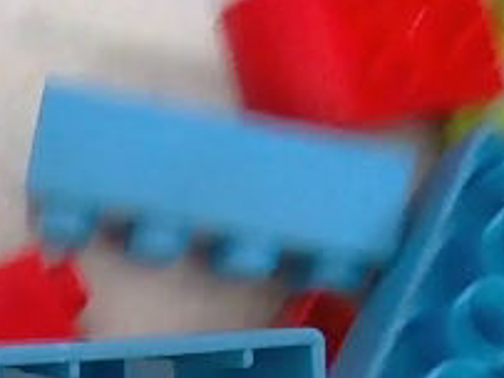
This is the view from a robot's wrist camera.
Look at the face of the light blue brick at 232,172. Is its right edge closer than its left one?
no

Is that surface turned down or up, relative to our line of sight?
up

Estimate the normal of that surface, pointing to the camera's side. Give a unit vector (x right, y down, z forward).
[0.21, -0.18, -0.96]

